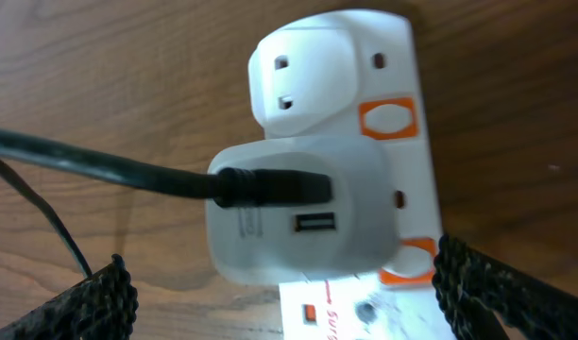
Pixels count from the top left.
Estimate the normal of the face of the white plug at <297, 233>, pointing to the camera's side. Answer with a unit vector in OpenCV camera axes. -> (-0.37, -0.02, -0.93)
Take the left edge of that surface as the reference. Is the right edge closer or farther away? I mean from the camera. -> closer
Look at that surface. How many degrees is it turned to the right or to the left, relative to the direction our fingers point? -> left by 27 degrees
